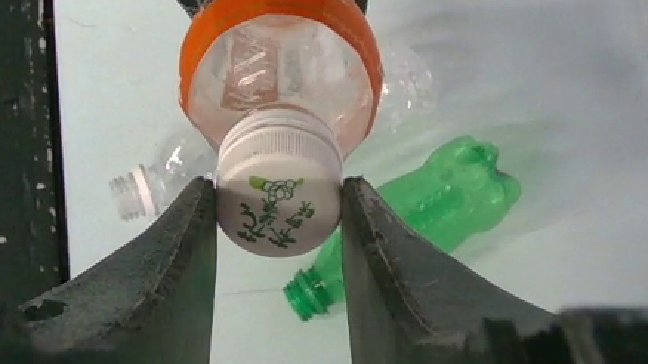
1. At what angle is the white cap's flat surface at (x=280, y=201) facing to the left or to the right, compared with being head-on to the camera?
Right by 3 degrees.
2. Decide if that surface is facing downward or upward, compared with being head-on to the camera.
Down.
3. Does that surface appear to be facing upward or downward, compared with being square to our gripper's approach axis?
Up.
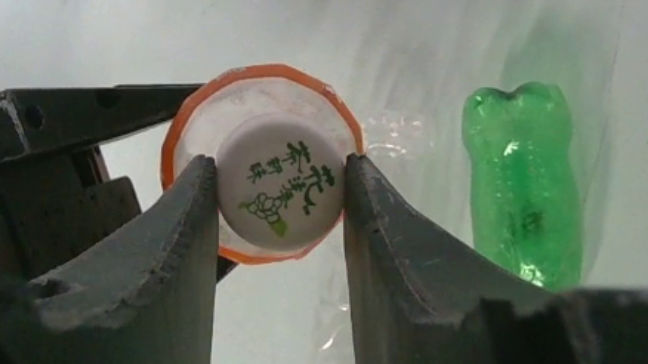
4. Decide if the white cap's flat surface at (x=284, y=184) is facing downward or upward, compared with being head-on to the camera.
Down.
